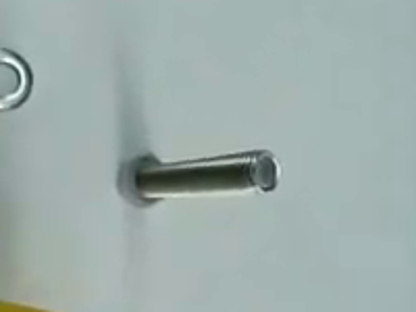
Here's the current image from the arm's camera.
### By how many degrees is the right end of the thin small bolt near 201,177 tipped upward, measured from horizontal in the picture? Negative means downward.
4

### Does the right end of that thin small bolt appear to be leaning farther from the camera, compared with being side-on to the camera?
no

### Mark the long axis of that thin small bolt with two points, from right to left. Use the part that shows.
279,171 and 121,182

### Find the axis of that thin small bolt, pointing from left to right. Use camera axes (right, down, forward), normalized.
[0.61, -0.07, -0.79]

